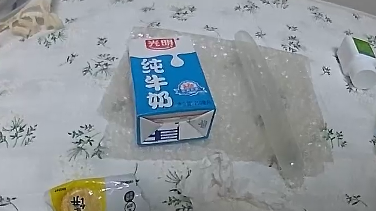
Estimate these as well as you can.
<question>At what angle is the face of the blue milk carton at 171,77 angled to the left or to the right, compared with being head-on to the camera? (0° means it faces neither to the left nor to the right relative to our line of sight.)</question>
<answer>To the right by 2°.</answer>
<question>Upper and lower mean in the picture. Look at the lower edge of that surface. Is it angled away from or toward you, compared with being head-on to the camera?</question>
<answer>Toward me.</answer>
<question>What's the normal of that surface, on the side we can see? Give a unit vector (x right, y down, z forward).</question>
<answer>(0.06, -0.70, -0.71)</answer>
